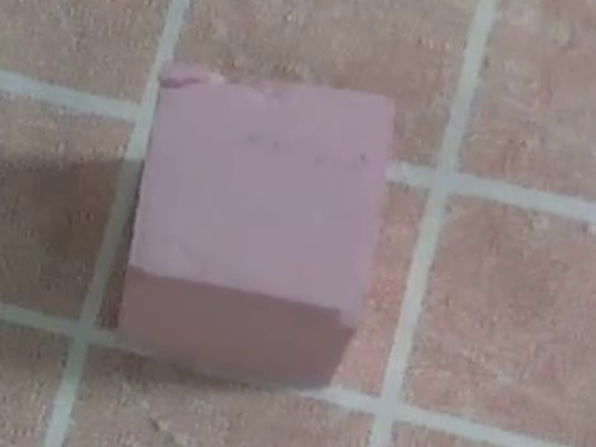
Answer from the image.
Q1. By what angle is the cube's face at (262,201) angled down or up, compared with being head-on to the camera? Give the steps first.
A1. Normal (right, down, forward): (0.13, -0.41, -0.91)
Result: Up by 25 degrees

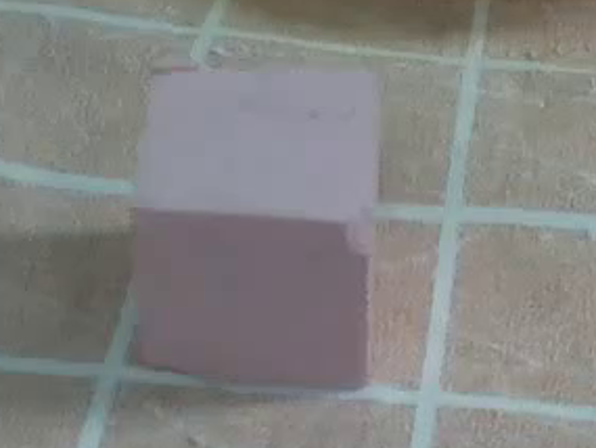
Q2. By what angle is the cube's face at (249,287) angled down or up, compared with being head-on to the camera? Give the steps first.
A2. Normal (right, down, forward): (-0.13, 0.67, -0.73)
Result: Down by 45 degrees

